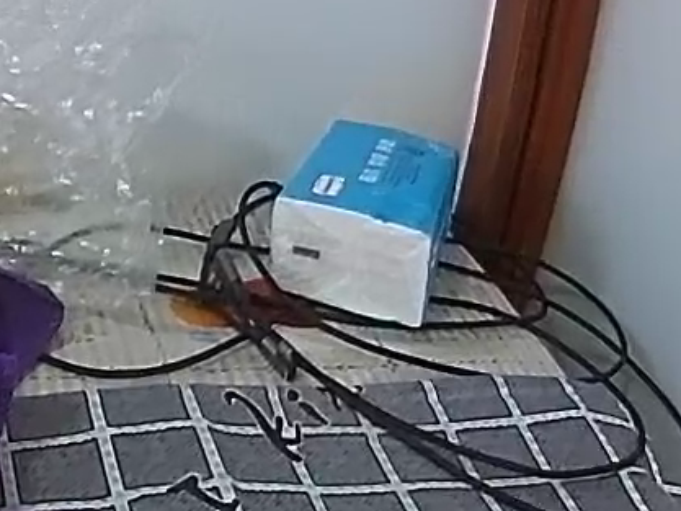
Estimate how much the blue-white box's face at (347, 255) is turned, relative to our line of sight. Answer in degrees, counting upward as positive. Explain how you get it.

Normal (right, down, forward): x=-0.21, y=0.33, z=-0.92
Result: -19

